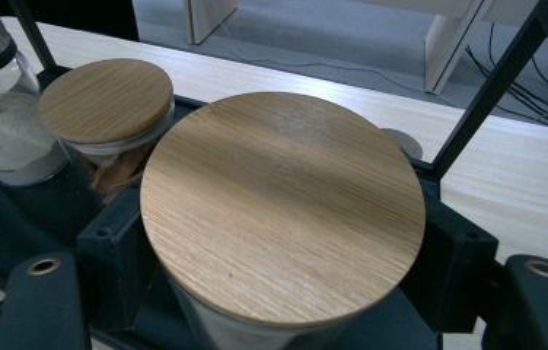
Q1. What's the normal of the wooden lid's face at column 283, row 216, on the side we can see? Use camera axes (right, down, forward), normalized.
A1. x=0.09, y=-0.59, z=-0.80

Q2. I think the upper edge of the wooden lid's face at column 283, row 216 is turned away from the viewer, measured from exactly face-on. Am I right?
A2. yes

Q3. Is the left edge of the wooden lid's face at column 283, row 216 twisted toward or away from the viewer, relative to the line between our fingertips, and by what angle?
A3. 0°

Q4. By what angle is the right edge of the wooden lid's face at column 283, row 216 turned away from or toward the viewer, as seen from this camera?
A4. away from the viewer by 8°

